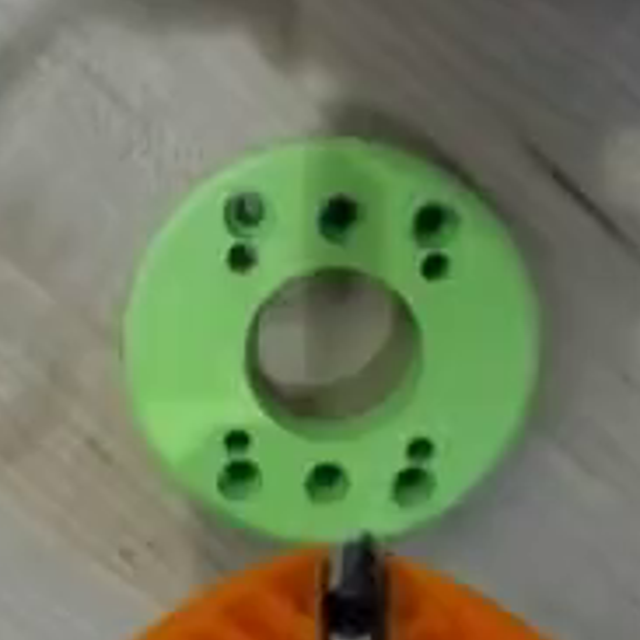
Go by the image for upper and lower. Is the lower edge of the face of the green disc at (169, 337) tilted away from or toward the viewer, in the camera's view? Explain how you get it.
Normal (right, down, forward): [0.03, 0.20, -0.98]
Result: away
